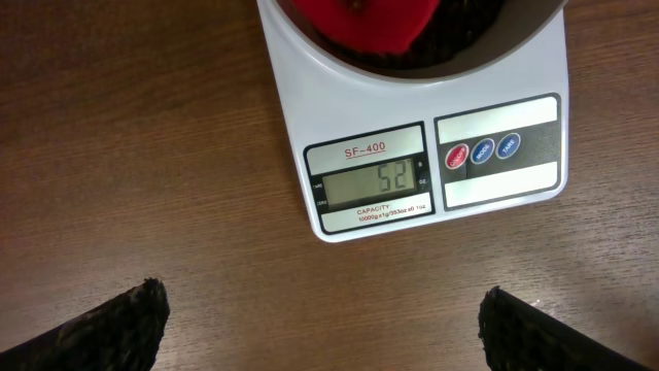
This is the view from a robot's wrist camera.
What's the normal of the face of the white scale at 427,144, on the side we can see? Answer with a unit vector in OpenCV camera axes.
(-0.01, 0.28, -0.96)

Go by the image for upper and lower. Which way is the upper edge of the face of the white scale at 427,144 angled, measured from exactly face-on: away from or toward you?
toward

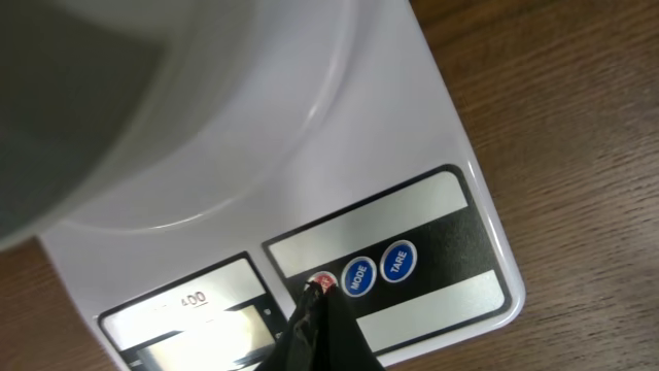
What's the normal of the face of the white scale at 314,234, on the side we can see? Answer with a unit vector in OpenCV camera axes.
(-0.09, 0.22, -0.97)

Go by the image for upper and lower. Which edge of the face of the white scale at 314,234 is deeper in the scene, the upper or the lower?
lower

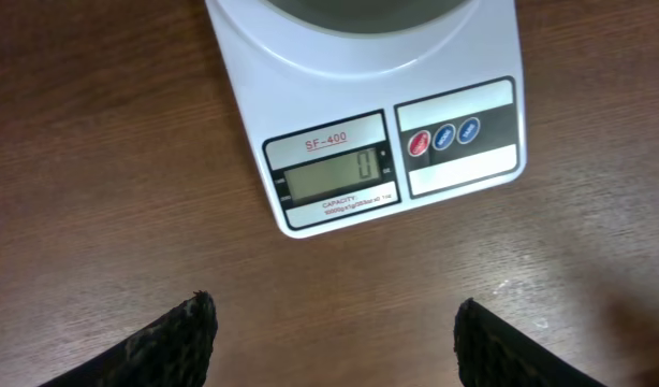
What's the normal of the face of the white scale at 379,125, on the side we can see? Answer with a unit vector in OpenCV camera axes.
(0.07, 0.34, -0.94)

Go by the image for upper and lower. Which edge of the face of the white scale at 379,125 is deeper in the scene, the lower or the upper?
lower

